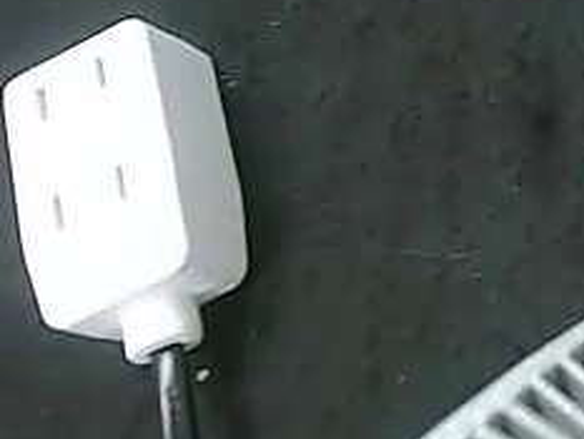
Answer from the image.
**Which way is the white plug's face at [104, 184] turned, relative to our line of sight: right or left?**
left

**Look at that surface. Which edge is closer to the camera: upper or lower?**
lower

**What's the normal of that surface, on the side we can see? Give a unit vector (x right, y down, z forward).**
(-0.49, -0.17, -0.85)

